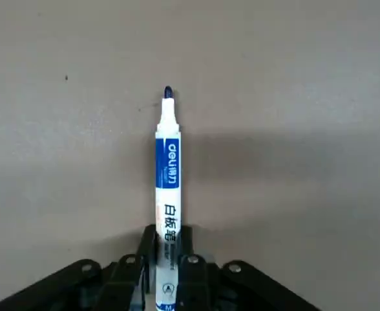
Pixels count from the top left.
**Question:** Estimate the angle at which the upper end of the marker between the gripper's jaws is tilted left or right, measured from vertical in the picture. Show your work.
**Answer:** Ends: upper (169, 86); lower (166, 310)
Result: right by 1 degree

